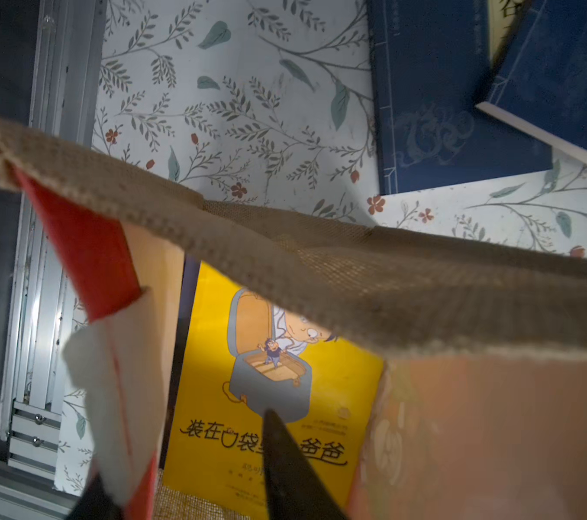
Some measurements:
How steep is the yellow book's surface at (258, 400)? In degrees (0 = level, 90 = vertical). 3°
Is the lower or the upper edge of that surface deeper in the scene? the lower edge
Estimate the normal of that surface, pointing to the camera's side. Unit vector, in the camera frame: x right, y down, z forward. x=0.15, y=0.11, z=-0.98
